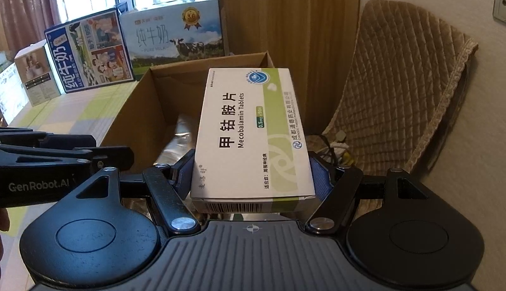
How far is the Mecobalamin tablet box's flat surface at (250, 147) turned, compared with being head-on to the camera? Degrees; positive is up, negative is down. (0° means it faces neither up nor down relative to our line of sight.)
35
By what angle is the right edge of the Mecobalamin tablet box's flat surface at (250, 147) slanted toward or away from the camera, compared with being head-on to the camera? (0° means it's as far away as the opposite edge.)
0 deg
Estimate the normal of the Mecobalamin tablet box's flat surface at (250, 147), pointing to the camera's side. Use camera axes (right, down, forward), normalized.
(0.01, -0.58, -0.82)
